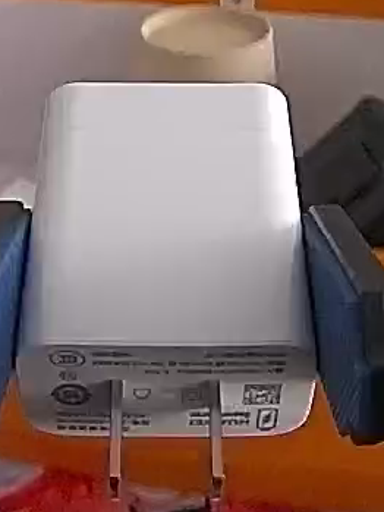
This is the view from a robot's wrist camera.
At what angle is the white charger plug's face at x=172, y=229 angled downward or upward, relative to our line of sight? Upward by 38°
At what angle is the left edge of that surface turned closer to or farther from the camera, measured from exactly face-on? Farther from the camera by 1°
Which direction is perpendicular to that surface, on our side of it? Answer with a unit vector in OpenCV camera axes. [-0.01, -0.59, -0.81]
